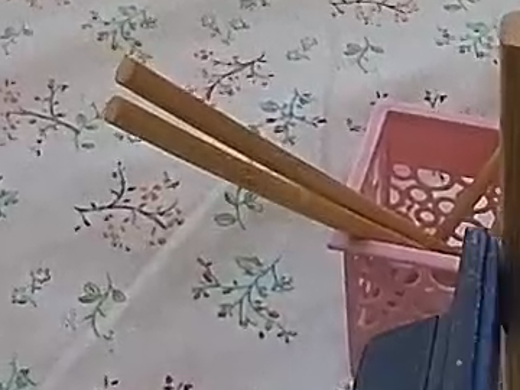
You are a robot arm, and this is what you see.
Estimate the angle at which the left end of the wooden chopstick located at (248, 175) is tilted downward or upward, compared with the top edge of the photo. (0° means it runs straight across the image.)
26 degrees upward
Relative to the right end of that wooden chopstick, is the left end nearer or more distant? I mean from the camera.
nearer
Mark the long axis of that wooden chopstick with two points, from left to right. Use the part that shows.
(105, 103) and (393, 243)
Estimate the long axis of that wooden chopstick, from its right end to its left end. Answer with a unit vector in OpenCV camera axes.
x=-0.65, y=-0.29, z=-0.70
